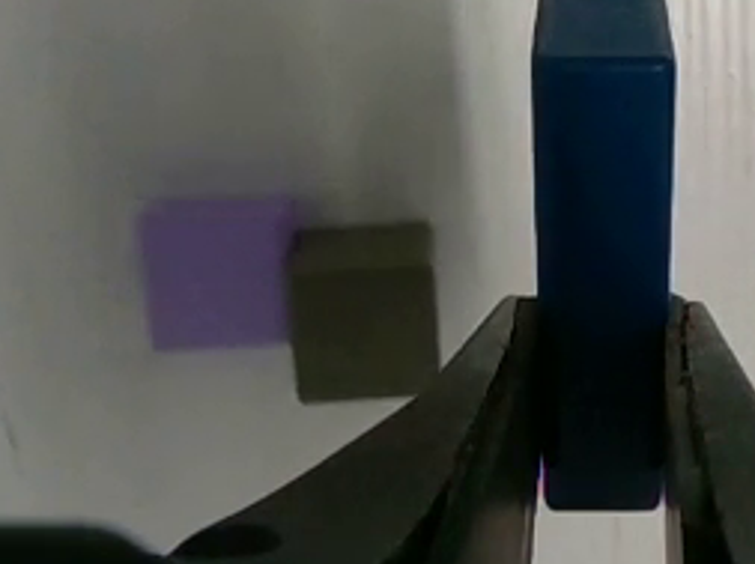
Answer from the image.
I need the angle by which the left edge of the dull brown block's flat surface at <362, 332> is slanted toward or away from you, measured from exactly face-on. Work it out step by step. Normal (right, down, forward): x=-0.04, y=0.32, z=-0.95
Result: Away by 3 degrees.
